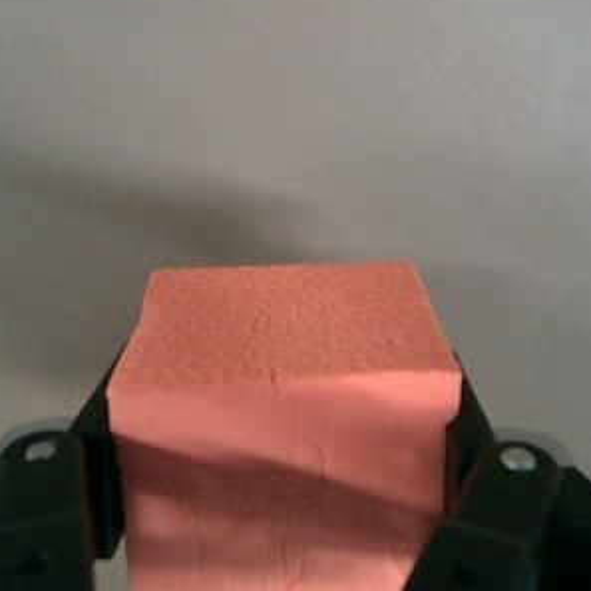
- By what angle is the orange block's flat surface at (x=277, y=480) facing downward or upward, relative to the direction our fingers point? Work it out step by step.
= Normal (right, down, forward): (0.06, 0.39, -0.92)
Fingers: (0.06, -0.30, 0.95)
Result: Down by 6°
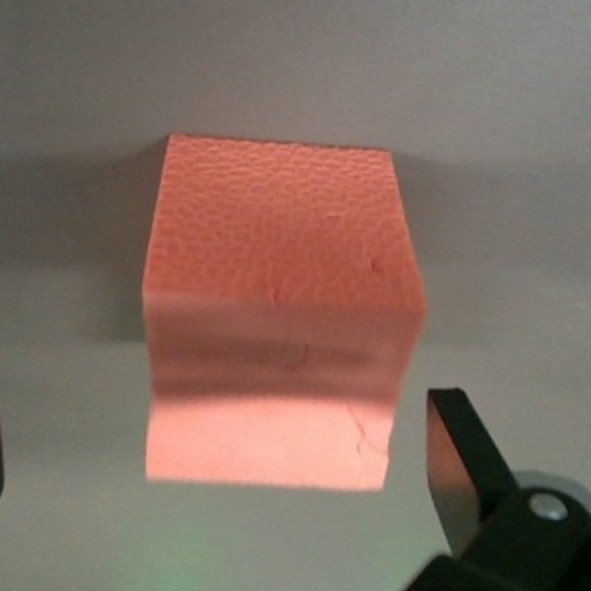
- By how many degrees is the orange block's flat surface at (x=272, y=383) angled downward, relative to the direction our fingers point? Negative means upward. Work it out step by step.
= Normal (right, down, forward): (-0.01, 0.68, -0.73)
Fingers: (-0.05, -0.32, 0.95)
Result: 24
